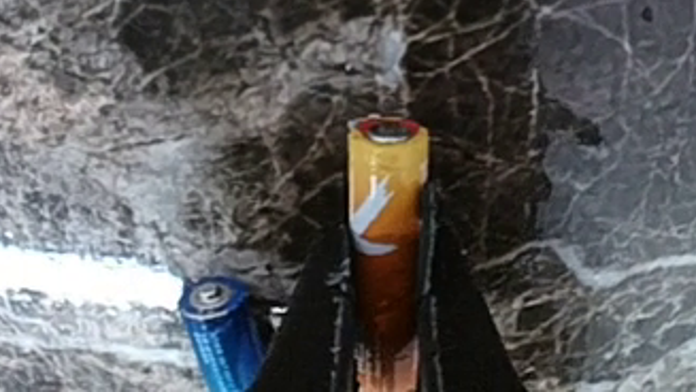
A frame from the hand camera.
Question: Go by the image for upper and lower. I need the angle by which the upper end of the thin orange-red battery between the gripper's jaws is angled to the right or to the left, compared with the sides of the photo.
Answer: 0°

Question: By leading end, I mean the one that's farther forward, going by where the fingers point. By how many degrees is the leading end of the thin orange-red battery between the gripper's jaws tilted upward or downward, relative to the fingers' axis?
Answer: 64° upward

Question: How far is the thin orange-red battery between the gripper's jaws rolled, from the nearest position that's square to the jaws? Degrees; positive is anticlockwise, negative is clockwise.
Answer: 0

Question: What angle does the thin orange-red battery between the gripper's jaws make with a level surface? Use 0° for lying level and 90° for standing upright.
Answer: 5°

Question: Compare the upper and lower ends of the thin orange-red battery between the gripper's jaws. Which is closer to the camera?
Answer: the upper end

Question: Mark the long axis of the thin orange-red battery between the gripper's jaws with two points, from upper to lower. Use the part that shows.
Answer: [386, 118] and [387, 388]

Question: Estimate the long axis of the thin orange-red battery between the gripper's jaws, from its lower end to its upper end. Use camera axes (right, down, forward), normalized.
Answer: [-0.01, -0.91, -0.41]

